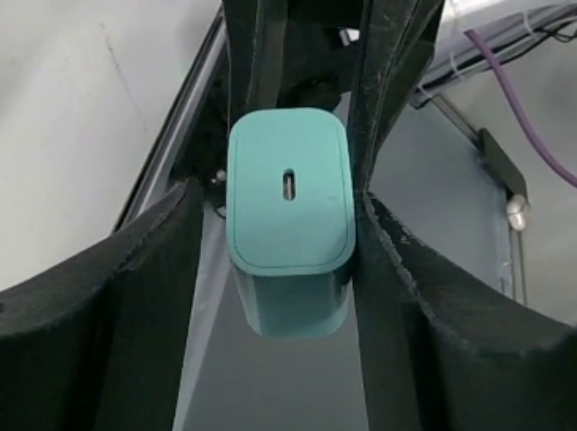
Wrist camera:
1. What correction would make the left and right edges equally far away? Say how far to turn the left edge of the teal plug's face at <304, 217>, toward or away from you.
turn it away from me by 1 degree
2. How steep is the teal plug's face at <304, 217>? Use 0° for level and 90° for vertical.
44 degrees
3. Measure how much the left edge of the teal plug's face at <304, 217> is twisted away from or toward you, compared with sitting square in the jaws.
toward me by 1 degree
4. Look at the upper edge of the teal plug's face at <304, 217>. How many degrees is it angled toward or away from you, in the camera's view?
away from me by 29 degrees
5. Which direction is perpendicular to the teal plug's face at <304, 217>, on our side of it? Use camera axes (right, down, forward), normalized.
[-0.01, -0.49, -0.87]
